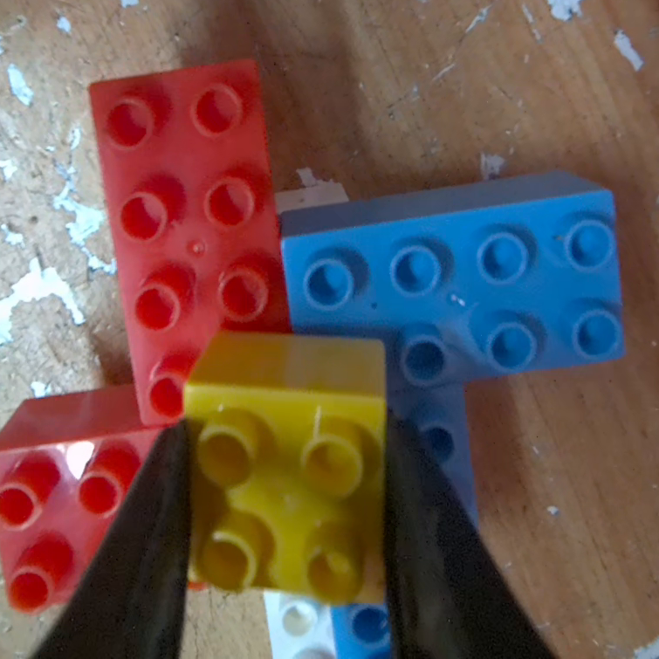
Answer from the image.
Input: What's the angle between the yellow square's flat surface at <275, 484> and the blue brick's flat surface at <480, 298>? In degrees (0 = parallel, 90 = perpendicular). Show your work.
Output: Normal (right, down, forward): (-0.01, 0.32, -0.95)
Other normal: (0.10, 0.42, -0.90)
Result: 9 degrees
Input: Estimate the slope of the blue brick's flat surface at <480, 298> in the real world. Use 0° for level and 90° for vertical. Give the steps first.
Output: Normal (right, down, forward): (0.10, 0.42, -0.90)
Up: (0.06, 0.41, -0.91)
Result: 2 degrees
